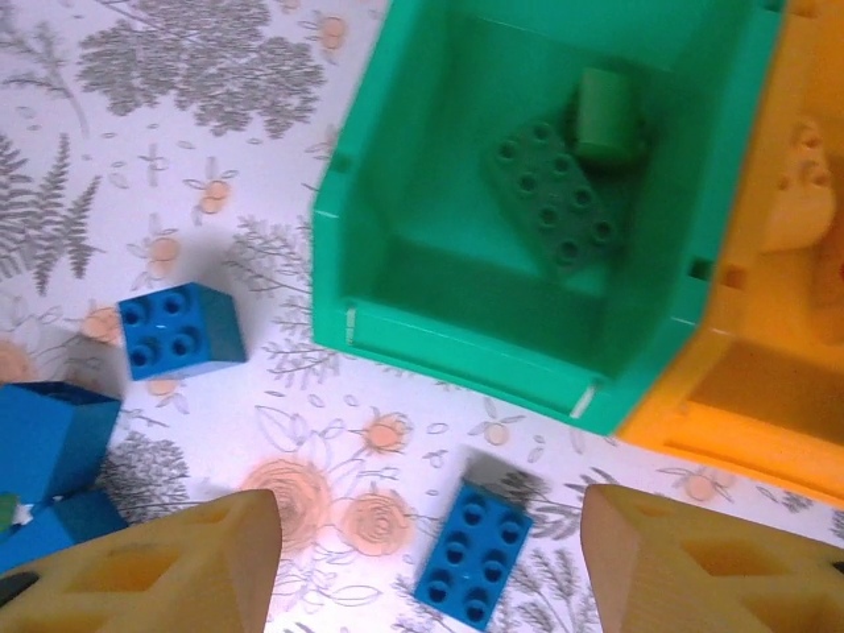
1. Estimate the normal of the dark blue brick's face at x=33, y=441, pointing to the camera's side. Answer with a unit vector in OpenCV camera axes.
[-0.04, -0.11, -0.99]
